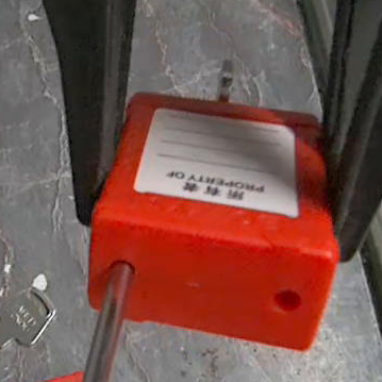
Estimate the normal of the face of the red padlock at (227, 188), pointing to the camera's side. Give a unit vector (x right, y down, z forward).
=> [0.11, -0.81, -0.57]
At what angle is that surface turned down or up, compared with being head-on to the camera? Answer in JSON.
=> {"direction": "up", "degrees": 55}
